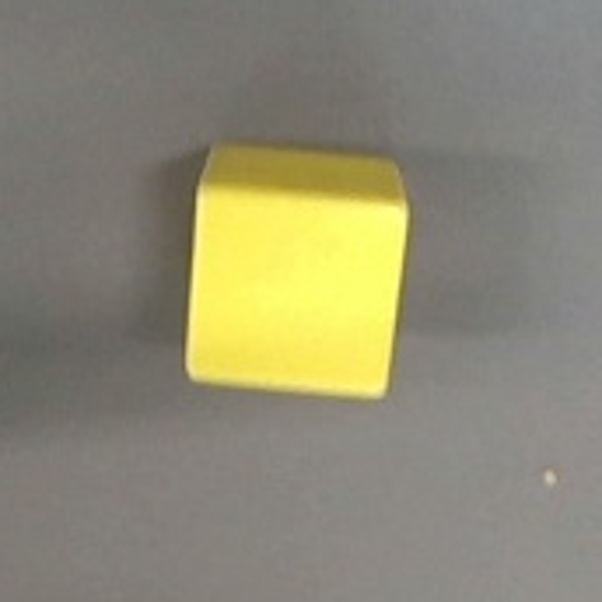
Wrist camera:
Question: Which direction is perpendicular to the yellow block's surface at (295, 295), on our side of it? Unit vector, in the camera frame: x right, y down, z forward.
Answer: (-0.04, 0.31, -0.95)

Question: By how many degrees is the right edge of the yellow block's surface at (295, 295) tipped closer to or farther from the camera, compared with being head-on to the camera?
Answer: 3 degrees closer

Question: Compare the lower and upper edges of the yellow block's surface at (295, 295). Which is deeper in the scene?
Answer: Lower

